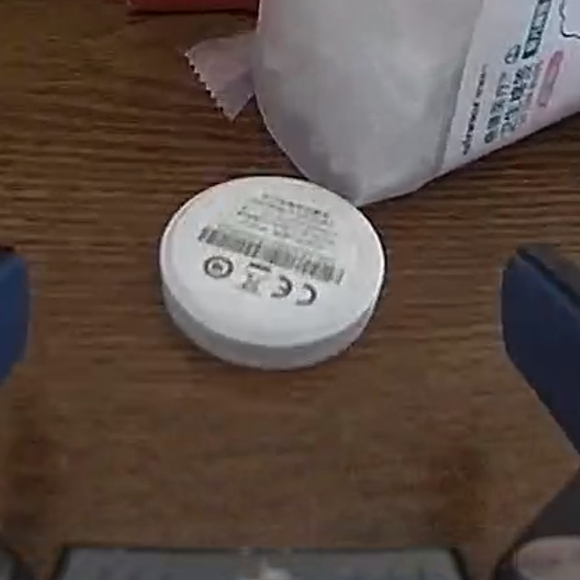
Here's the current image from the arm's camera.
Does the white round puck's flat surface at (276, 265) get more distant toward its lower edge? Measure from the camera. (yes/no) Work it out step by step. Normal (right, down, forward): [0.10, -0.57, -0.82]
Result: No
